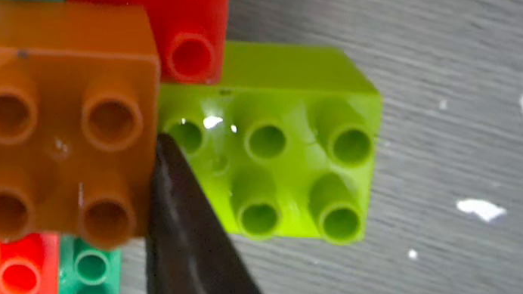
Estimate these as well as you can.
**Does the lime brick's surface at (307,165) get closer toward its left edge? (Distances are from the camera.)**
Yes.

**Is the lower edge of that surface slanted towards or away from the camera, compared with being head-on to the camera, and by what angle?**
Away from the camera by 35 degrees.

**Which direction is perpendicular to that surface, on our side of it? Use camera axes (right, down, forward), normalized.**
x=0.28, y=0.53, z=-0.80

